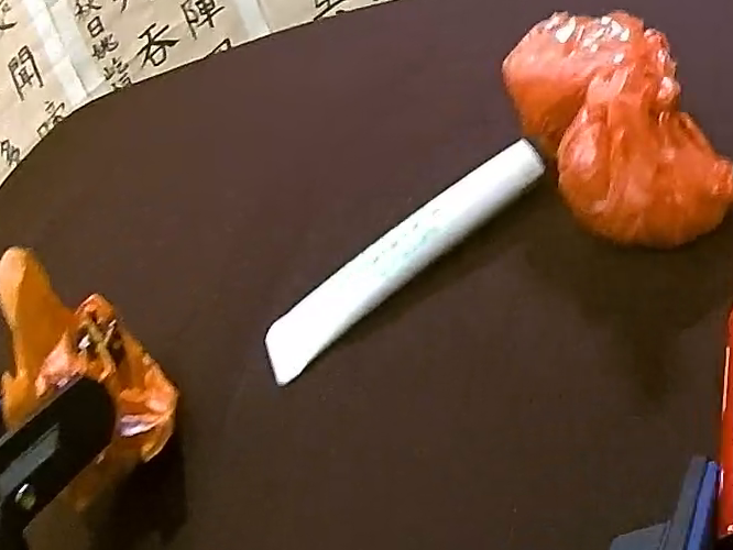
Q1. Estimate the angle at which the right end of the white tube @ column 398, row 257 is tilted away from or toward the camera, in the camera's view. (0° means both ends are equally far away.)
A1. 6 degrees toward

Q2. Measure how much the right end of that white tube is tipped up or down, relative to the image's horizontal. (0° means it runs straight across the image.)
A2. 39 degrees up

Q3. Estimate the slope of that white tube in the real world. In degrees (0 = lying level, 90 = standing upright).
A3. 8 degrees

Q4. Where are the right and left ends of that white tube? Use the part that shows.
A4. column 538, row 153 and column 267, row 370

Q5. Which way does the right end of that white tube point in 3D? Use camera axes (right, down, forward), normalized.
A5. (0.79, -0.60, -0.14)

